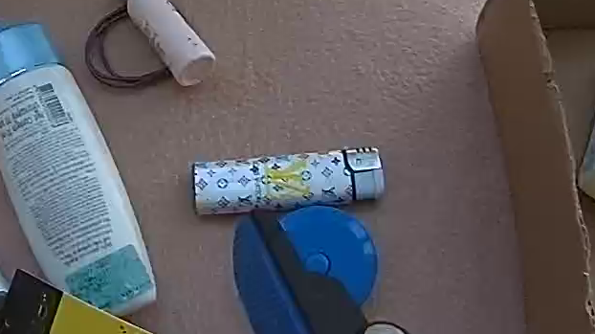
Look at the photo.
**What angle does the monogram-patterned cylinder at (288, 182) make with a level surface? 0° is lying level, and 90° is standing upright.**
0 degrees.

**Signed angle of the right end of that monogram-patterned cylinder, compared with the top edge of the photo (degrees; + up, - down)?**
6

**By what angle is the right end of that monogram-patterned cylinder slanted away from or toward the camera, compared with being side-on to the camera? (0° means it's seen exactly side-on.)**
5 degrees away from the camera.

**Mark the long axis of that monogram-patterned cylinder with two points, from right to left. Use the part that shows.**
(382, 170) and (193, 191)

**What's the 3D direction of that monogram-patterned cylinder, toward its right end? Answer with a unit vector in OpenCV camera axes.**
x=0.99, y=-0.10, z=0.10

